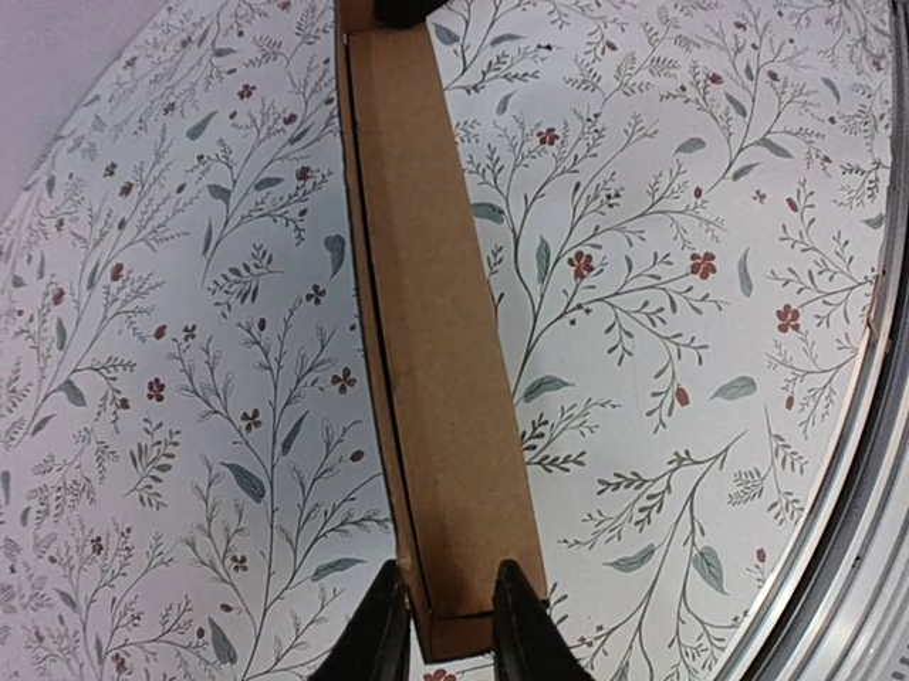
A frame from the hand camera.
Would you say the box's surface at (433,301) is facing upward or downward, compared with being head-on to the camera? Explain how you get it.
Normal (right, down, forward): (0.02, -0.25, -0.97)
Result: upward
